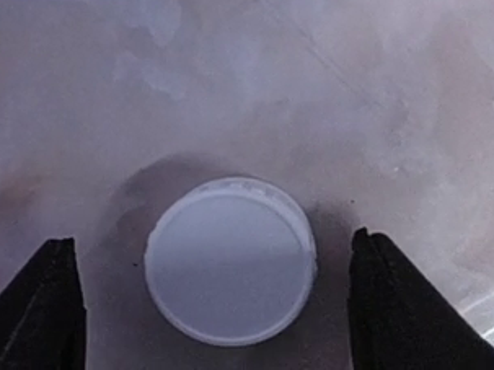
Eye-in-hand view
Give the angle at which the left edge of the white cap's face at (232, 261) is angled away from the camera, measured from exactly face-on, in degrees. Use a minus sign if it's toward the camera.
10
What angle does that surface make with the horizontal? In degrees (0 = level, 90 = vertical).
5 degrees.
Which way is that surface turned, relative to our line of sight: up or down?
Down.
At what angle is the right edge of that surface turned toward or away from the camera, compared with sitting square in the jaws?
11 degrees toward.
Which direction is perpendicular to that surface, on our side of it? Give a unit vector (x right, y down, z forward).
(-0.14, 0.07, -0.99)
